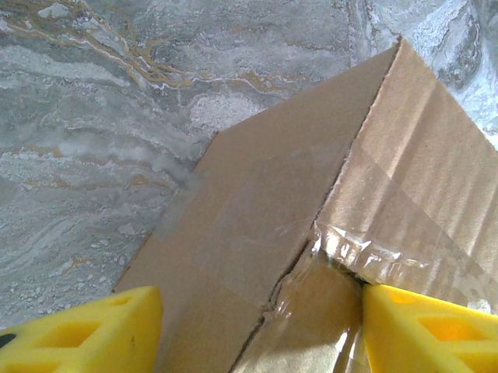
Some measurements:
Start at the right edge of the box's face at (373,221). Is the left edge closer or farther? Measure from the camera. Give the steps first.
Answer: Normal (right, down, forward): x=0.42, y=0.01, z=-0.91
Result: closer
